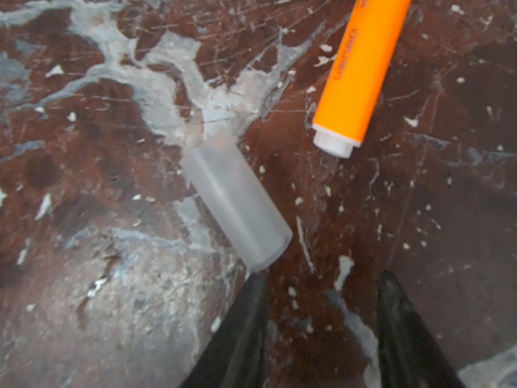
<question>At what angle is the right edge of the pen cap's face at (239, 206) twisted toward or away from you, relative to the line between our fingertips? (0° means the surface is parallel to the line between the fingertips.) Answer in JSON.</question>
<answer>{"direction": "away", "degrees": 4}</answer>
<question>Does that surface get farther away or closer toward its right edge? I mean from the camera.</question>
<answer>closer</answer>
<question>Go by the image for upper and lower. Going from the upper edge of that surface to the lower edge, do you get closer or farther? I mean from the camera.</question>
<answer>farther</answer>
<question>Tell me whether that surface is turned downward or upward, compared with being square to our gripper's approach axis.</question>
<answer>up</answer>
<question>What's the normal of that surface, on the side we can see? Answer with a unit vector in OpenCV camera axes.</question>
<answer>x=-0.10, y=0.21, z=-0.97</answer>
